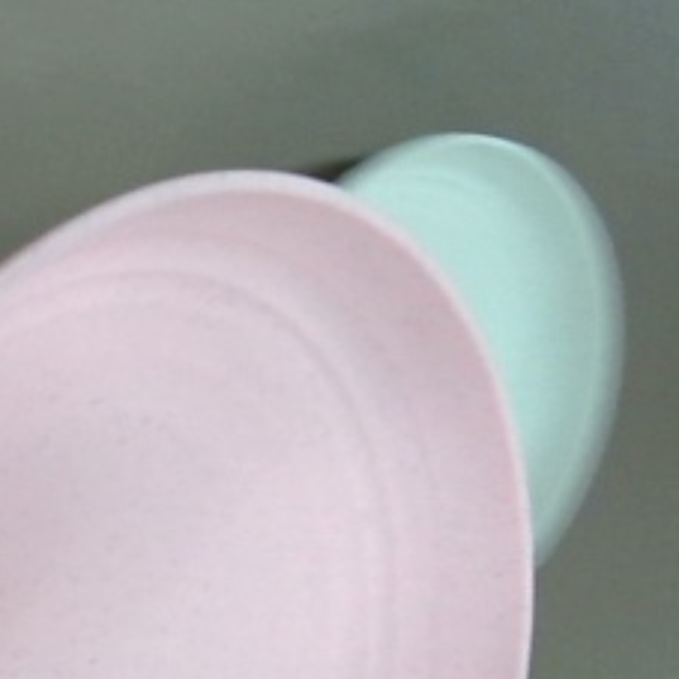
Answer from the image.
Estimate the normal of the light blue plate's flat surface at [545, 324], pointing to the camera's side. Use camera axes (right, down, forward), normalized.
x=0.74, y=0.13, z=-0.66
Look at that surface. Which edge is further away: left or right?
The right edge.
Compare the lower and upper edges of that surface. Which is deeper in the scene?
The lower edge.
